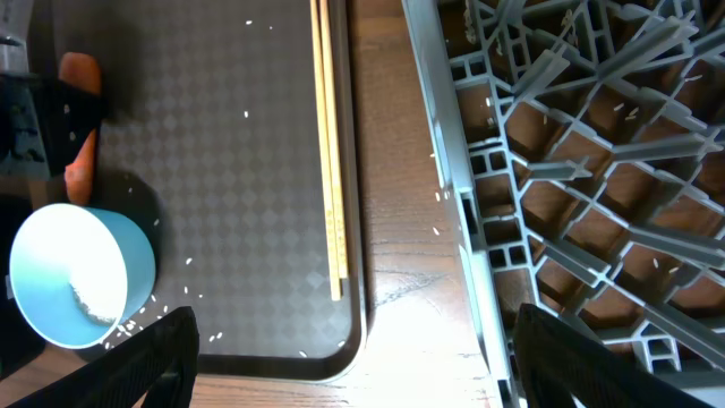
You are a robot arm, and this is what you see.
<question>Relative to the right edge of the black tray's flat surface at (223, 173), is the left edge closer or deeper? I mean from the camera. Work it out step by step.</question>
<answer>Normal (right, down, forward): x=-0.20, y=0.06, z=-0.98
Result: Deeper.</answer>
